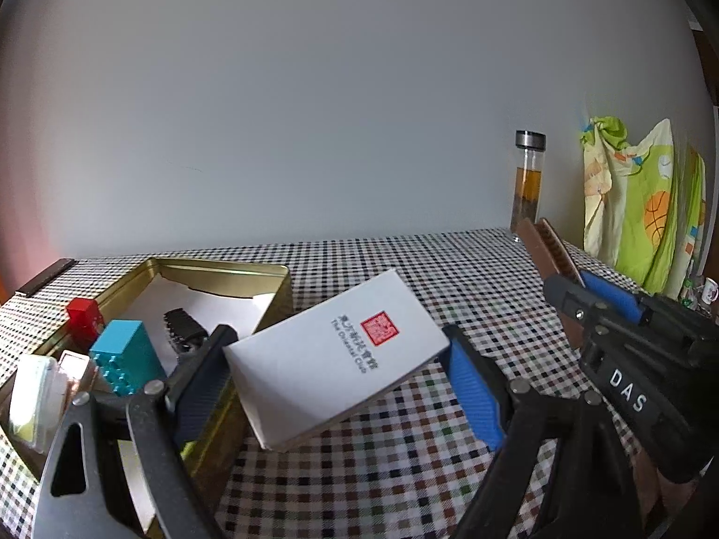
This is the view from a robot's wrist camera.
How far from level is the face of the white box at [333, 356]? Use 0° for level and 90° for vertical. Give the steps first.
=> Normal (right, down, forward): [0.06, -0.50, -0.87]
Up: [0.01, -0.89, -0.45]
Result: 34 deg
